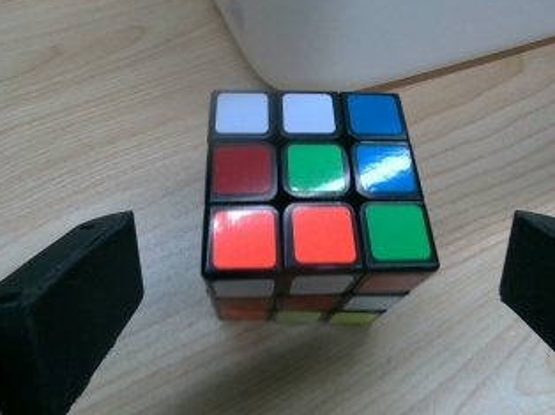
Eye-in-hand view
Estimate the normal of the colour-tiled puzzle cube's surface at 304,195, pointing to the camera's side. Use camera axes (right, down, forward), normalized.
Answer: (0.05, -0.45, -0.89)
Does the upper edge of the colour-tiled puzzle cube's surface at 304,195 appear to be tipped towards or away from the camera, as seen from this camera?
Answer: Away
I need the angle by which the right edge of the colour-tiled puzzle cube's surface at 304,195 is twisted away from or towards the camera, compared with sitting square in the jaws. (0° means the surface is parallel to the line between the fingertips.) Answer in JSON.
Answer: {"direction": "away", "degrees": 4}
